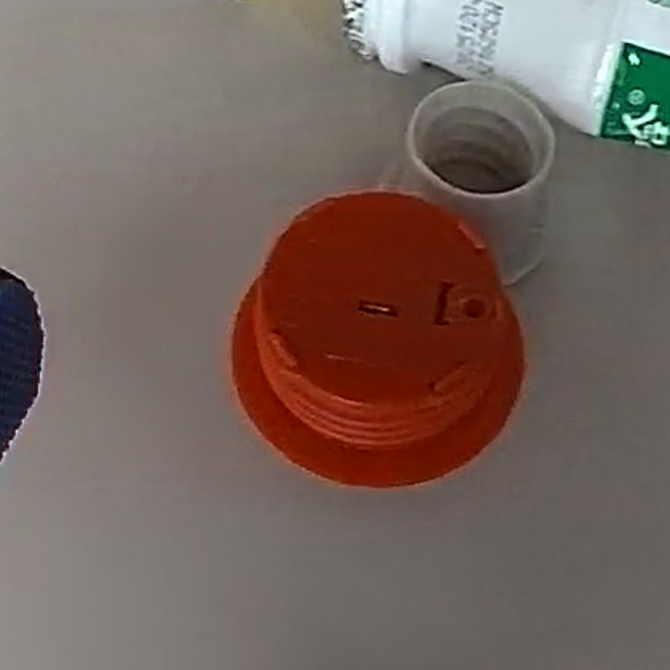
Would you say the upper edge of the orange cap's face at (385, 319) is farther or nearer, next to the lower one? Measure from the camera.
Farther
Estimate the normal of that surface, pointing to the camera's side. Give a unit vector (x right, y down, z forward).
x=-0.01, y=-0.41, z=-0.91
